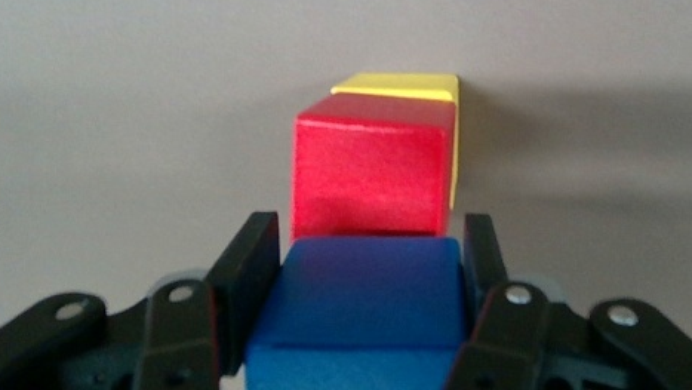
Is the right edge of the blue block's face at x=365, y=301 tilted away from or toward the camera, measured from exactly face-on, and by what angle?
4° toward

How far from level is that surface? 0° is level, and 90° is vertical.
86°

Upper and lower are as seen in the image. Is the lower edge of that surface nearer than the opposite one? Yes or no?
yes

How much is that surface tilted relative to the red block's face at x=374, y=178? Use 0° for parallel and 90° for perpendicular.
85°

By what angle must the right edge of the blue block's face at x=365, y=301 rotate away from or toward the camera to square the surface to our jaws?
0°

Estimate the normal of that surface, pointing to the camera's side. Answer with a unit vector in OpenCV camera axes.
[-0.04, -0.92, -0.39]

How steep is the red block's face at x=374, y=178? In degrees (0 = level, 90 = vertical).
2°

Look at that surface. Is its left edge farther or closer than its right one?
farther

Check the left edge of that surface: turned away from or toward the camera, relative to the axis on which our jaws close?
away

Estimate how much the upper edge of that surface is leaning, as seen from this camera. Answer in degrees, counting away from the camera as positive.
-16

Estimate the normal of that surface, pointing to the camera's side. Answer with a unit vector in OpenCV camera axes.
[-0.26, 0.30, -0.92]

